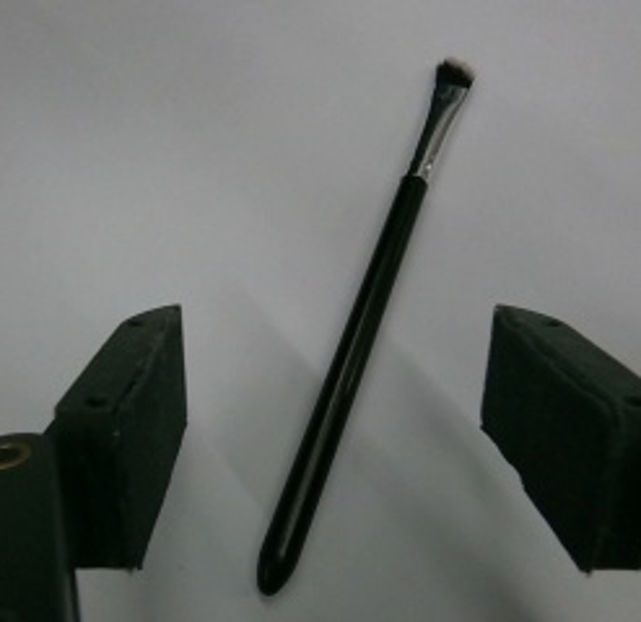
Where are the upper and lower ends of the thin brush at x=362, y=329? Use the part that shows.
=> x=458, y=61 and x=266, y=593
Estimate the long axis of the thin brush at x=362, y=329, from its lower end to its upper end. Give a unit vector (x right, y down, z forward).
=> [0.33, -0.82, 0.47]
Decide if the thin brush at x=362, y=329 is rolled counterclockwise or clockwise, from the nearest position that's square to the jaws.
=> Clockwise
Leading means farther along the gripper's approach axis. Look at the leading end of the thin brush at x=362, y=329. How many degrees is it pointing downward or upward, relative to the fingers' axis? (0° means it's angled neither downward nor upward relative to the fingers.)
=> 43° upward
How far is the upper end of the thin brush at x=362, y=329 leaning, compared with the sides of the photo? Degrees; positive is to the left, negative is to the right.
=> -20
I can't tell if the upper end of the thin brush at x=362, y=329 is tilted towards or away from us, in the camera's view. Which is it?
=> Away from us
